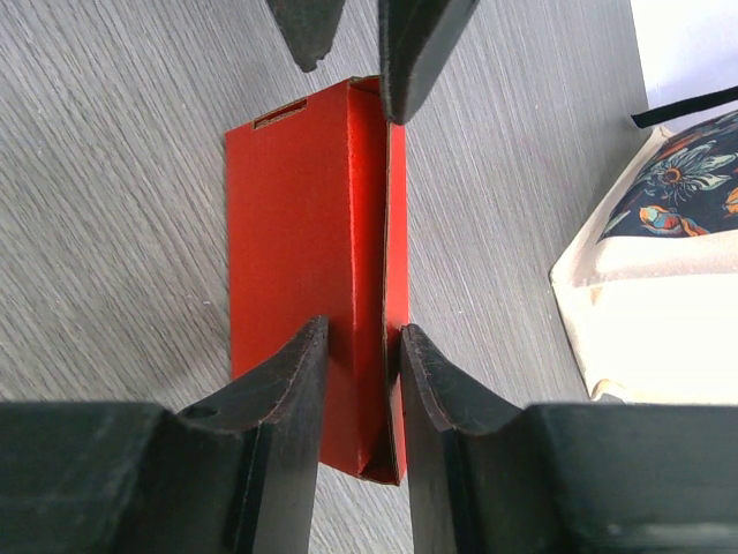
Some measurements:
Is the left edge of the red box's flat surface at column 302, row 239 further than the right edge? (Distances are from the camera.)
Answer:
Yes
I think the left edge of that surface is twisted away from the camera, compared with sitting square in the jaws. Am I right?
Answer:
Yes
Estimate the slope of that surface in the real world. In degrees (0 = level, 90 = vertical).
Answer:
84 degrees
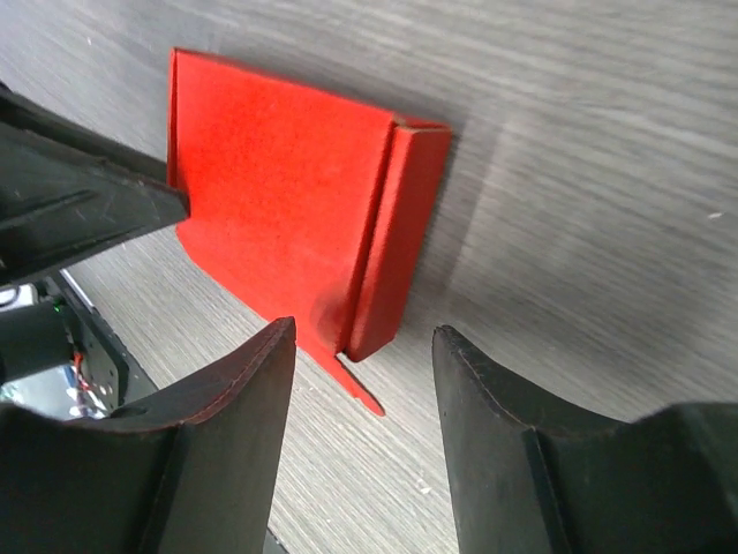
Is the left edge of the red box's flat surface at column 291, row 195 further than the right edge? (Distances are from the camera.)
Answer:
Yes
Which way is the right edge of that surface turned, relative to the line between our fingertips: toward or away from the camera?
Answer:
Toward the camera
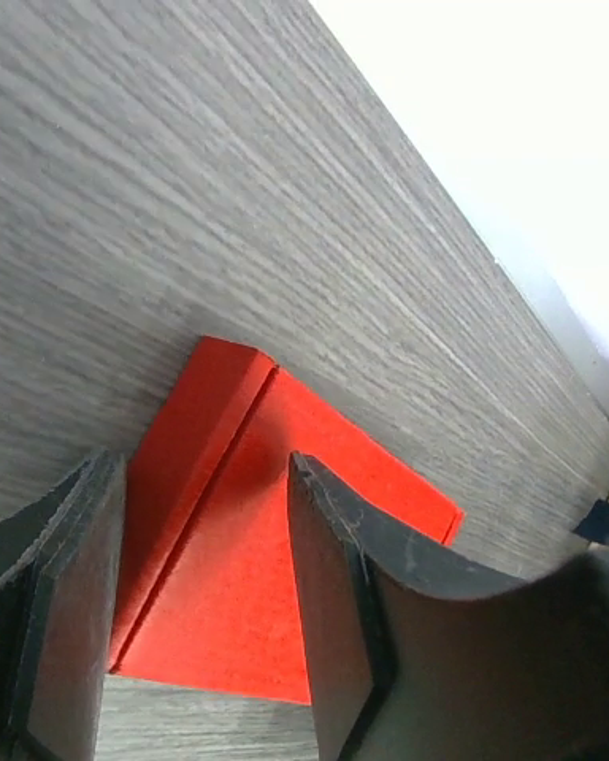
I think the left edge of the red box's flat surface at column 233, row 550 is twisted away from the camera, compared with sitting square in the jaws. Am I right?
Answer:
No
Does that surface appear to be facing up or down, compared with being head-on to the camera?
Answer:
Down
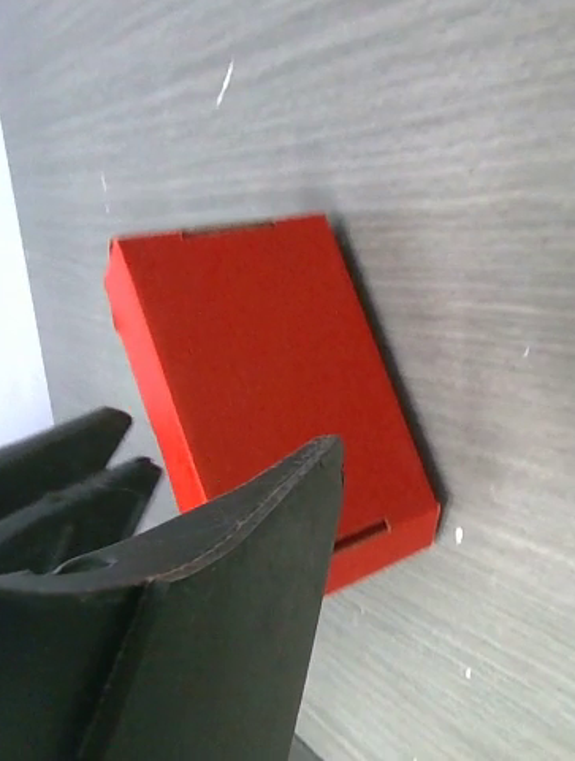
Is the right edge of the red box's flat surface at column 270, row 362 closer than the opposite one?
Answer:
No
